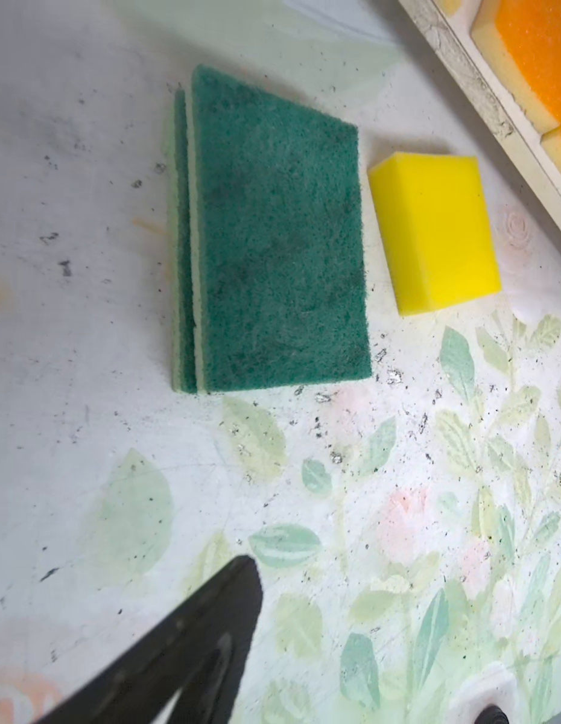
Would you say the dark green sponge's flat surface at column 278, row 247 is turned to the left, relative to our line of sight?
No.
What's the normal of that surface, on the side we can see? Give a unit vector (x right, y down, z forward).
[0.36, -0.03, -0.93]
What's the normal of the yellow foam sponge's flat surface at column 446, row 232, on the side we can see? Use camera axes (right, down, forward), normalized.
[0.33, 0.00, -0.95]
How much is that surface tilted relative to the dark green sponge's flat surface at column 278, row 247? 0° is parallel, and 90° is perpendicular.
3°.
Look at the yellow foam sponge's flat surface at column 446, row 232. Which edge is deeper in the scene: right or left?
Right.
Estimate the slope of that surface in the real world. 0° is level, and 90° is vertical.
1°.
